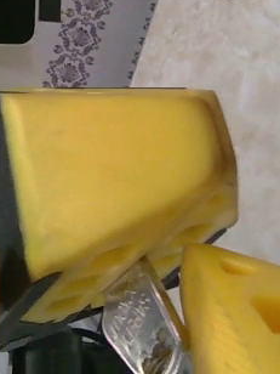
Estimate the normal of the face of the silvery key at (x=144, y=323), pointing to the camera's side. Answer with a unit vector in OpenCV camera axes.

[-0.73, -0.01, -0.69]

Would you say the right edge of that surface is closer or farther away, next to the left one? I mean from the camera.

Closer

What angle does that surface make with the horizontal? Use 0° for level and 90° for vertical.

16°

